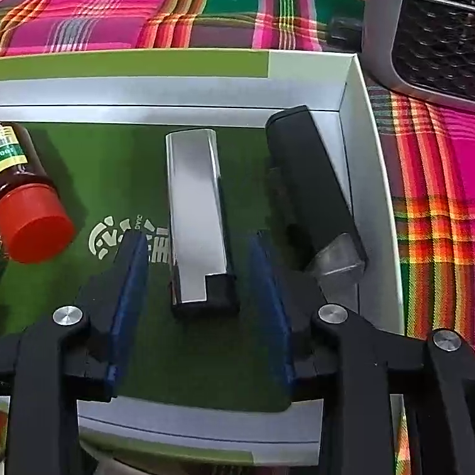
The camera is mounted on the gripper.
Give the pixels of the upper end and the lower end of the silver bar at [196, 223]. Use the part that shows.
[189, 129] and [203, 317]

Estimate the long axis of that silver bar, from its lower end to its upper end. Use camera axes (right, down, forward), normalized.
x=-0.12, y=-0.91, z=0.41

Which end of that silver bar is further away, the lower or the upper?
Upper

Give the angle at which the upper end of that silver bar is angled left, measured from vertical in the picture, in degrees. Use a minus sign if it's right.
4

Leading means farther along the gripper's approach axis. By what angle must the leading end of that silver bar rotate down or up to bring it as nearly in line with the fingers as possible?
Turn it down by 37 deg

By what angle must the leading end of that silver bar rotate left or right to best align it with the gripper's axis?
Turn it right by 5 deg

